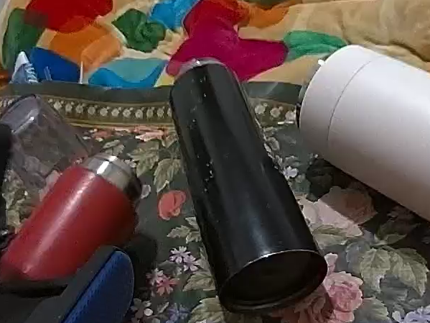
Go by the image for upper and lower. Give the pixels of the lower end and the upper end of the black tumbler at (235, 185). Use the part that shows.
(278, 308) and (198, 59)

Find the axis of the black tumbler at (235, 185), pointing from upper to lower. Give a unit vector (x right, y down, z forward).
(0.20, 0.69, -0.69)

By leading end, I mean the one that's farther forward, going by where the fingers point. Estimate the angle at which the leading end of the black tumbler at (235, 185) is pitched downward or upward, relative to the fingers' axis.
up by 28 degrees

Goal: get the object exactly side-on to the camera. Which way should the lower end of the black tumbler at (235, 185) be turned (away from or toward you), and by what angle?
turn it away from me by 45 degrees

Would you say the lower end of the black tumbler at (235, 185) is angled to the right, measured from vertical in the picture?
yes

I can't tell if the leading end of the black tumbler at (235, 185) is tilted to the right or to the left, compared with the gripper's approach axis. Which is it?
left

